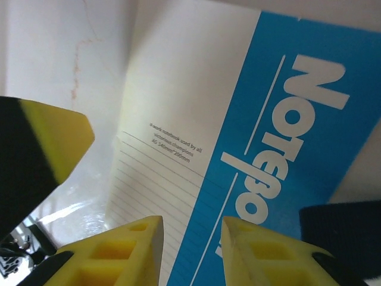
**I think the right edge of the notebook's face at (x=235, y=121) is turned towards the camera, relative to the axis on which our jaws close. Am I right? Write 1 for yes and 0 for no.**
1

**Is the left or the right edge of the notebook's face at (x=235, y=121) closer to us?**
The right edge

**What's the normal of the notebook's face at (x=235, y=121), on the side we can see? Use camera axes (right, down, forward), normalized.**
(-0.53, 0.19, -0.82)

